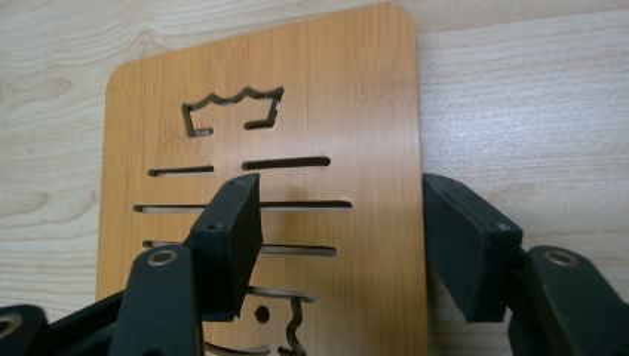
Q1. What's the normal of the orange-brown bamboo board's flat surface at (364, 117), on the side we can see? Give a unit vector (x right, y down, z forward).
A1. [-0.34, -0.10, -0.94]

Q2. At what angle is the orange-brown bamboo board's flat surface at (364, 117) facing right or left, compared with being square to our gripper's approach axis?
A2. Left by 22°

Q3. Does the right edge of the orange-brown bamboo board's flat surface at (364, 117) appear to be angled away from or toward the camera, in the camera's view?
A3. Toward

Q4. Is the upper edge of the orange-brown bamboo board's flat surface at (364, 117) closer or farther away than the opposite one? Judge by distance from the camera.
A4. Farther away

